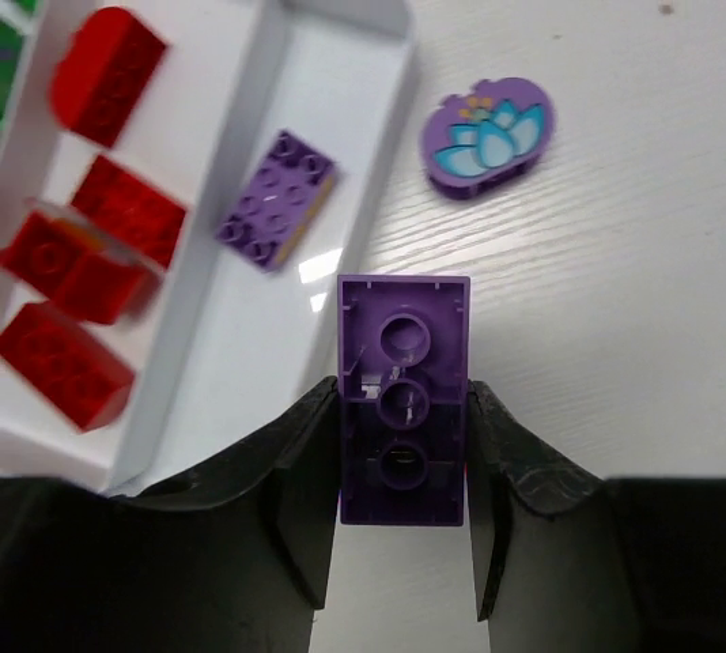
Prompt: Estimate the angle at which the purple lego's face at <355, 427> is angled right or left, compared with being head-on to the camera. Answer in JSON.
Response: {"direction": "left", "degrees": 8}

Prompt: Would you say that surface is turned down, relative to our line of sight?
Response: yes

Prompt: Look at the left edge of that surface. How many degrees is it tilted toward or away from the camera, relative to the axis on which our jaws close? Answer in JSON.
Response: {"direction": "none", "degrees": 0}

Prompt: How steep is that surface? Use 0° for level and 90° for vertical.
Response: 5°

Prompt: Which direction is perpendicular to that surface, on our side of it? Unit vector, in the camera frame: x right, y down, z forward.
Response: (-0.12, 0.10, -0.99)

